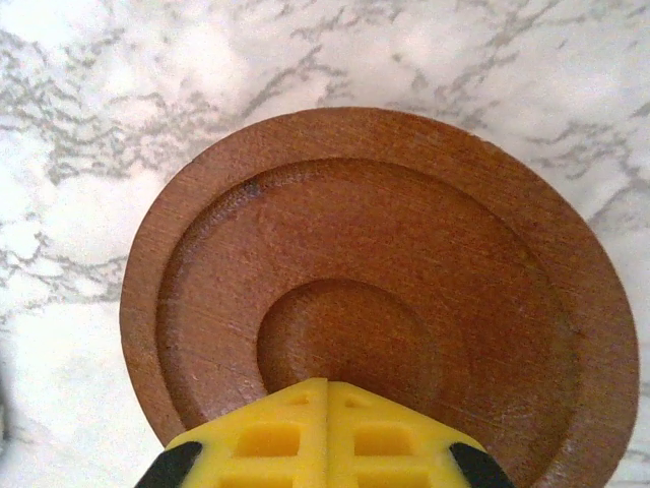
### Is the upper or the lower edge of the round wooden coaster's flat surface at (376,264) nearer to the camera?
upper

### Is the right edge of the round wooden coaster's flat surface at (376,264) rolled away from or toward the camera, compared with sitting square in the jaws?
toward

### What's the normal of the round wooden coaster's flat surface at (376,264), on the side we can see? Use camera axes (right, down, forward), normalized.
(-0.22, 0.29, -0.93)

